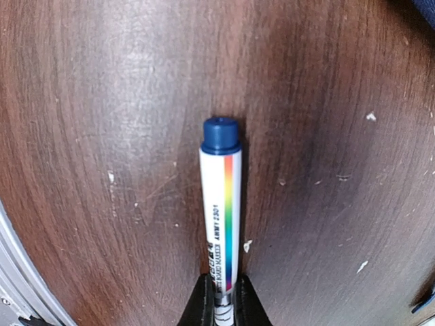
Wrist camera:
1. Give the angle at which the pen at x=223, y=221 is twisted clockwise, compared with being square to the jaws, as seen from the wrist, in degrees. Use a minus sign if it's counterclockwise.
0
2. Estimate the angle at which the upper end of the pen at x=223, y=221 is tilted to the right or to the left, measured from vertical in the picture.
1° to the left
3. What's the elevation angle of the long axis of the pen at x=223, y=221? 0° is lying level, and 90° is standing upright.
0°
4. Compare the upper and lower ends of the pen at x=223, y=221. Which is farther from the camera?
The lower end
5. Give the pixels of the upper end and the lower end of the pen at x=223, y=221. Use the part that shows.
x=221, y=117 and x=224, y=325
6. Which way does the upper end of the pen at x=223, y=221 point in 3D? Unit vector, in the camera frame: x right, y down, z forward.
[-0.02, -0.91, -0.42]
